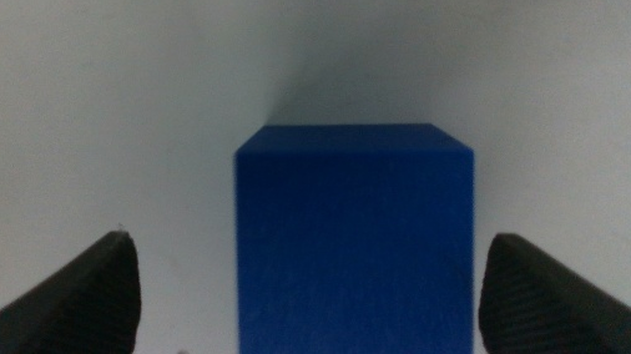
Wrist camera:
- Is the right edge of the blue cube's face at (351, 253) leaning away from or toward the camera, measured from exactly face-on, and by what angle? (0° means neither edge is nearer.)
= 3 degrees away
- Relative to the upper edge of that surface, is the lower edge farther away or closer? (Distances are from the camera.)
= Farther away
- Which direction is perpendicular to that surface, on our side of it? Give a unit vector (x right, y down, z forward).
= x=0.00, y=0.15, z=-0.99
